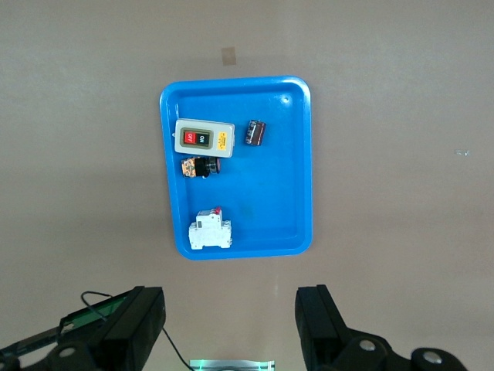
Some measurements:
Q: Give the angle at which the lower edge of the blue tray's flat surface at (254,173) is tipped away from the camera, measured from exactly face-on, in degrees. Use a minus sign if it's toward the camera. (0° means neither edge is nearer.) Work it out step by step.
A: Normal (right, down, forward): [0.00, 0.22, -0.97]
Result: 11
